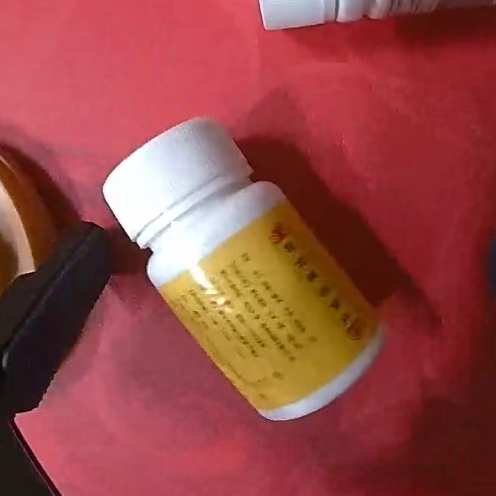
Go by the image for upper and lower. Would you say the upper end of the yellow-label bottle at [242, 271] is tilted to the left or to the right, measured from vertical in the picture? To the left.
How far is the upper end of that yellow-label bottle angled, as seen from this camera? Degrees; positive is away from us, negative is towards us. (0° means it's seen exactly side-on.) -6
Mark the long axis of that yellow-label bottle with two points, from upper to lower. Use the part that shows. [154, 137] and [339, 396]
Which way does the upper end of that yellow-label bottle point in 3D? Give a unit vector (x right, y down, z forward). x=-0.56, y=-0.82, z=-0.05
